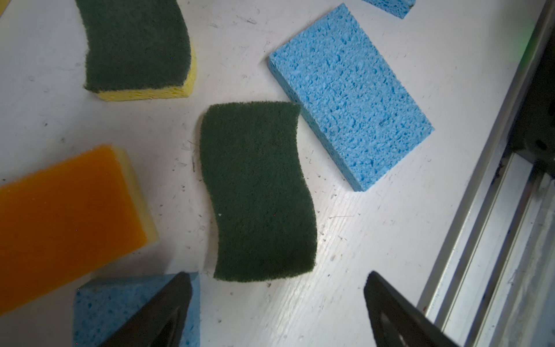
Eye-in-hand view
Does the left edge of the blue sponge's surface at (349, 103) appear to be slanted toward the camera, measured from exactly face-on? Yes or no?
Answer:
yes
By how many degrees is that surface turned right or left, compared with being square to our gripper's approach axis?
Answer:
right by 5 degrees
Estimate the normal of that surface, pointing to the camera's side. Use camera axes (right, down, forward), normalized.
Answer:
[0.09, -0.06, -0.99]
